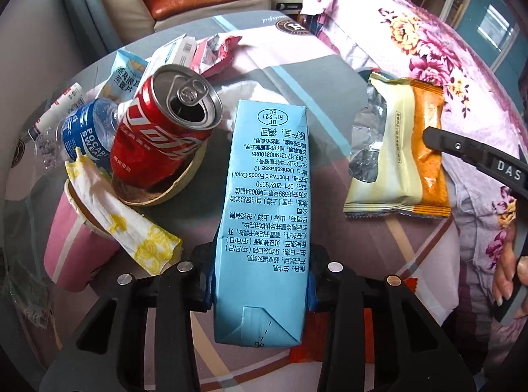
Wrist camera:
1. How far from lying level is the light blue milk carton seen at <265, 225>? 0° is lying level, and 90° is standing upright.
5°
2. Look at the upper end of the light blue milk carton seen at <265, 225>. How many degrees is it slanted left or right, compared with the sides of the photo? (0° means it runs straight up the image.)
3° right
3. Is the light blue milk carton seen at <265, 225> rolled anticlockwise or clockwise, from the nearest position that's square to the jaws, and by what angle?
4° clockwise
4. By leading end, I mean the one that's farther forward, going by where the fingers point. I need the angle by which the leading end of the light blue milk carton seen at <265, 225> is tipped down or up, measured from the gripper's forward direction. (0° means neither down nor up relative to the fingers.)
57° up
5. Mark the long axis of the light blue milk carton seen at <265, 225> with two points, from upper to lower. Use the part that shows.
<271, 101> and <256, 347>
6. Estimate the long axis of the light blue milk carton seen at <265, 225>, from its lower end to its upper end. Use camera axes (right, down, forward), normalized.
(0.05, -0.97, 0.22)
